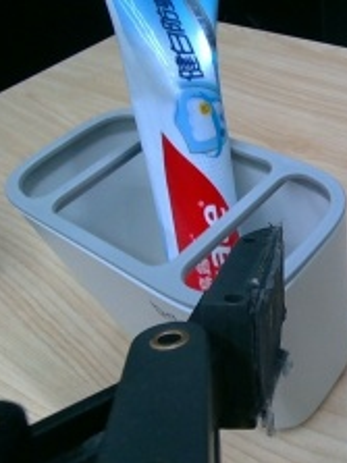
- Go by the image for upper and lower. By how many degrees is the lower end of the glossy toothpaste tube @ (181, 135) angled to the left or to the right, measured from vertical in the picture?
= 9° right
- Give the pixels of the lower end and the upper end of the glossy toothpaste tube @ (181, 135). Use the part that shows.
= (200, 253) and (160, 0)
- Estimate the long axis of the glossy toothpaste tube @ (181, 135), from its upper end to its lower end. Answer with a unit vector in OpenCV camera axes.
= x=0.16, y=0.97, z=0.20
